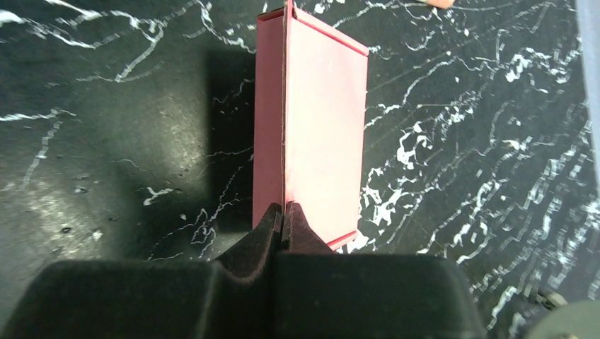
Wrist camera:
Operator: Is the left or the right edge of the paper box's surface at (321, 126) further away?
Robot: right
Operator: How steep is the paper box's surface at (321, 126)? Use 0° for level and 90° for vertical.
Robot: 22 degrees
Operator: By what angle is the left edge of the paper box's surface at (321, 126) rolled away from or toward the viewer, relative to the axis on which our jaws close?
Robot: toward by 50 degrees
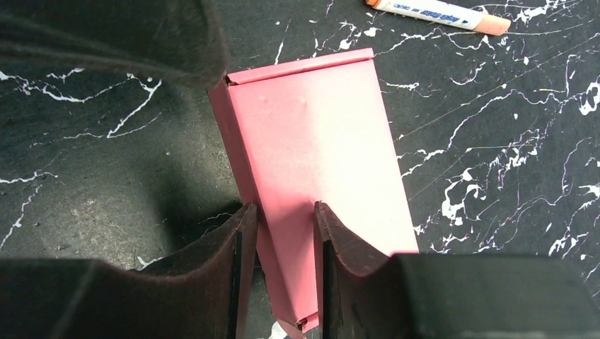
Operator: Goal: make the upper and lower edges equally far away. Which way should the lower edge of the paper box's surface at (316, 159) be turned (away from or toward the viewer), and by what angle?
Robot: turn it away from the viewer by 3 degrees
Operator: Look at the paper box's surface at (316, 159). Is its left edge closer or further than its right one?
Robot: closer
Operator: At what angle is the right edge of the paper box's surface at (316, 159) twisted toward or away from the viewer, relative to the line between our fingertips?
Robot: away by 20 degrees
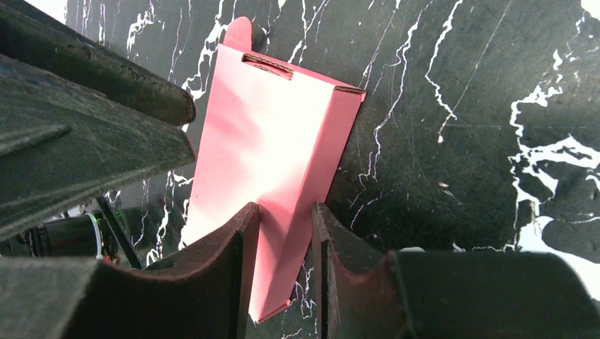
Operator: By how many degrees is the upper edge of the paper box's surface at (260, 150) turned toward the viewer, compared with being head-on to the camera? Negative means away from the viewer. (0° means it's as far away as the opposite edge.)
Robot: 3
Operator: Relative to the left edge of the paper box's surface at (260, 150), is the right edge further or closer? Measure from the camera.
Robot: closer
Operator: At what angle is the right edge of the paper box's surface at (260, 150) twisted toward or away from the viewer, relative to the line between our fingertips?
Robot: toward by 38 degrees
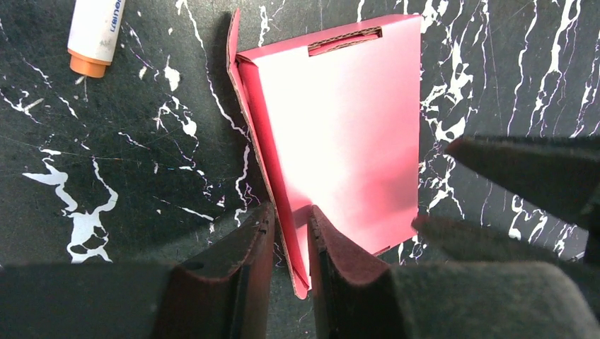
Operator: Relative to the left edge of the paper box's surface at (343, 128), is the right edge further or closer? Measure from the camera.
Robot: further
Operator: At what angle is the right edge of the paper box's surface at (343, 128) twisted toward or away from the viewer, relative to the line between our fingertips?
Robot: away by 24 degrees
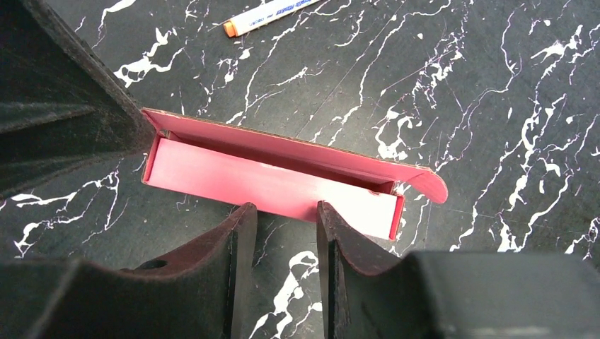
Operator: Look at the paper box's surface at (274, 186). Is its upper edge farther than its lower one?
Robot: no
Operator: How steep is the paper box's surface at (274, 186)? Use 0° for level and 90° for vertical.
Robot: 11 degrees
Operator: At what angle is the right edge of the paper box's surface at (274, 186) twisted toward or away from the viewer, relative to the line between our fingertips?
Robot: away by 5 degrees
